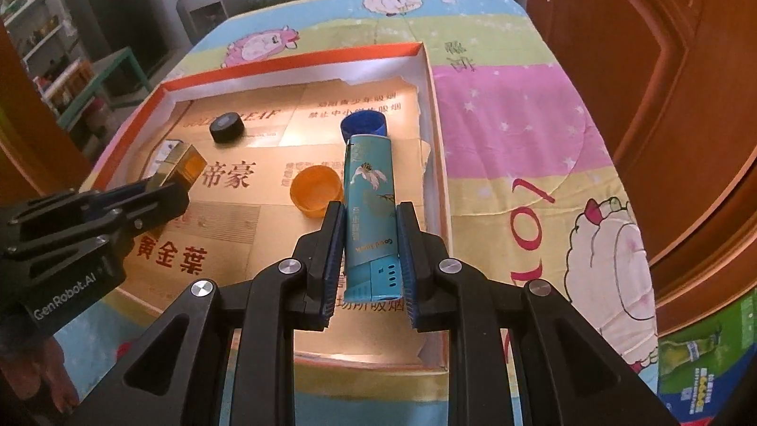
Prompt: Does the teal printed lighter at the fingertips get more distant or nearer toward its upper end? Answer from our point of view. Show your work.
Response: Ends: upper (368, 133); lower (375, 301)
Axis, lower to upper (right, down, forward): x=-0.05, y=-0.87, z=0.50
Result: more distant

